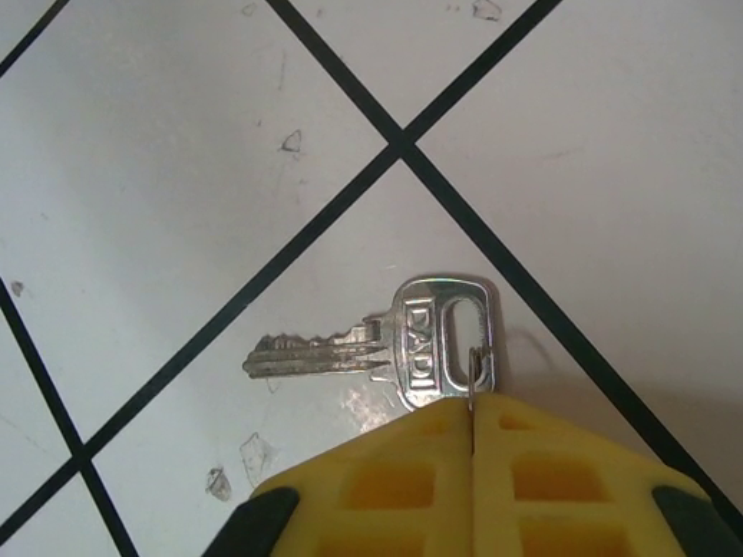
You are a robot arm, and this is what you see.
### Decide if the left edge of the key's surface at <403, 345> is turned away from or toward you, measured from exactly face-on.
Away

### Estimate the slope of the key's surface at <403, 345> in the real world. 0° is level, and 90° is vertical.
0 degrees

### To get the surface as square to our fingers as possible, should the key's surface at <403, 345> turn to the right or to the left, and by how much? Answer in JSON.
{"turn": "right", "degrees": 20}

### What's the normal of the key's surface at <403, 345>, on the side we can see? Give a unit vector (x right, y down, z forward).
(-0.44, -0.04, -0.90)

